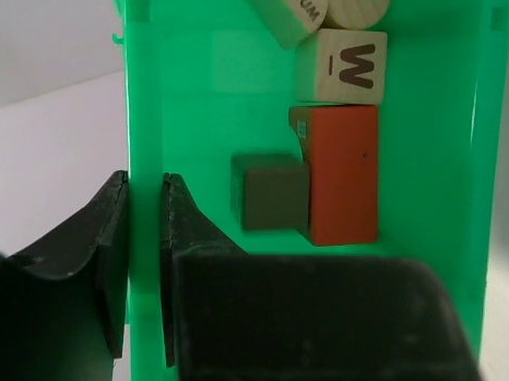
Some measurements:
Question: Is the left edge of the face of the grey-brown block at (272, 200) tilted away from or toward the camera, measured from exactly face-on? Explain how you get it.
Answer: Normal (right, down, forward): x=0.21, y=0.29, z=-0.93
Result: Toward the camera

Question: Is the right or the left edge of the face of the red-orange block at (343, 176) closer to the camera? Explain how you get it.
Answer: Normal (right, down, forward): x=0.24, y=0.20, z=-0.95
Result: The left edge

